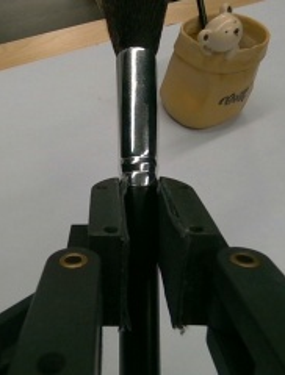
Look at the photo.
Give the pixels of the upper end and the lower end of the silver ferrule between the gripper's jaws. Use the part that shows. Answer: 136,47 and 138,185
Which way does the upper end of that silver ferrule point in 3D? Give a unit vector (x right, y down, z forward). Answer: (-0.01, -0.99, 0.14)
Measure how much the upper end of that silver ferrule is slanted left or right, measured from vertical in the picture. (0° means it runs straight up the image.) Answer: Left by 1°.
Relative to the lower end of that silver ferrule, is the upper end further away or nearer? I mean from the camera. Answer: Further away.
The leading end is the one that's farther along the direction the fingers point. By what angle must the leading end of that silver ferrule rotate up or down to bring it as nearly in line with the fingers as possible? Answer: Turn it down by 63°.
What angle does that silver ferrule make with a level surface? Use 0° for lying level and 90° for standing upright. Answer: 31°.
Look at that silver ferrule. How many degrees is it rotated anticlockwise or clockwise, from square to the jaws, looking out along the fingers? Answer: 0°.
